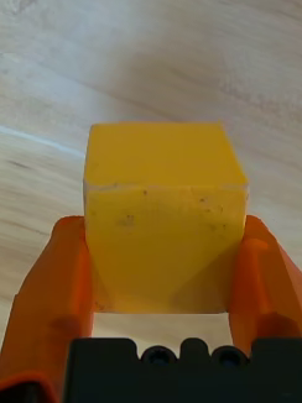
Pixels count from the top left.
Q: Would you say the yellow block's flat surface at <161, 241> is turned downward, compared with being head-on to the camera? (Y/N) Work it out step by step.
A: Normal (right, down, forward): [0.03, 0.50, -0.87]
Result: Y
